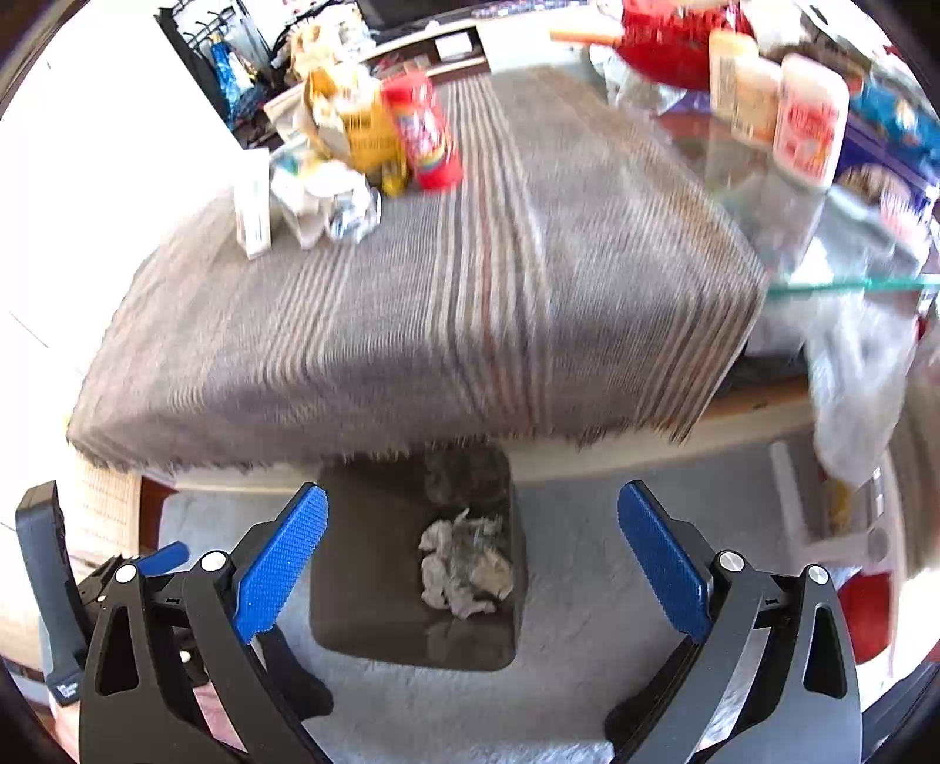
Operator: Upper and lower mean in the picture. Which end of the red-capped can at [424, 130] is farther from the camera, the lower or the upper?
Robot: The lower end
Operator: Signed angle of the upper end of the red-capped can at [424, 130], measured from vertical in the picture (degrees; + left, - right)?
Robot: 19
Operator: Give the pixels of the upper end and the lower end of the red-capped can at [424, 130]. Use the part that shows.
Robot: [403, 73] and [444, 189]
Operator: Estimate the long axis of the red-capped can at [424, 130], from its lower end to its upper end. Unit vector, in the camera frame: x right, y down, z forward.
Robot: x=-0.23, y=-0.51, z=-0.83
